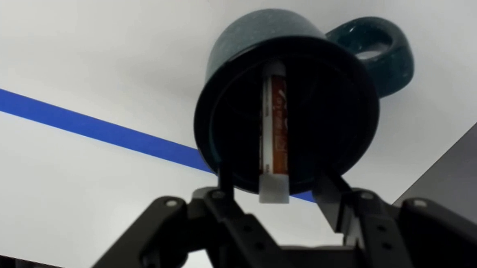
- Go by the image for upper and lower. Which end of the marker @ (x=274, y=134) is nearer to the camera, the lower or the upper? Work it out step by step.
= Ends: upper (x=273, y=64); lower (x=275, y=203)
Axis, lower to upper (right, down, forward): (0.01, -0.98, 0.21)
Result: the lower end
